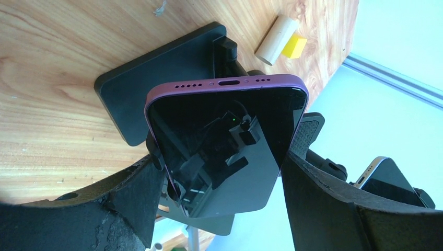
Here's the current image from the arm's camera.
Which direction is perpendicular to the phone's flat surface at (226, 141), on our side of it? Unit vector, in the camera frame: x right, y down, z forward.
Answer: (0.10, 0.65, -0.75)
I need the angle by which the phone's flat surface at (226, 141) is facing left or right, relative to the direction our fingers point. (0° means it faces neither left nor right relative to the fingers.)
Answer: 7 degrees right
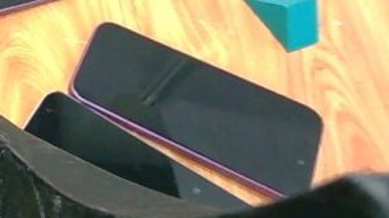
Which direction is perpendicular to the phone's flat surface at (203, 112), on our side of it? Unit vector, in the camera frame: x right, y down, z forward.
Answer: (0.44, -0.41, -0.80)
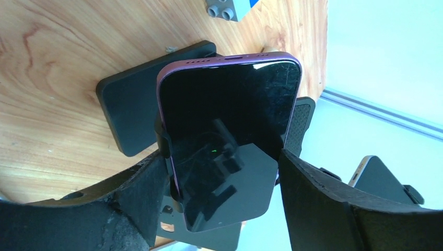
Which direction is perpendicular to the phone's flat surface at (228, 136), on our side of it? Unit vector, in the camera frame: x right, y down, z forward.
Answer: (0.18, 0.60, -0.78)
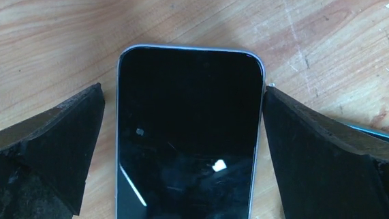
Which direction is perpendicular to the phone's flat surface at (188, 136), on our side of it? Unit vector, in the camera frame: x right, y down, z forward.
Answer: (-0.01, 0.33, -0.94)
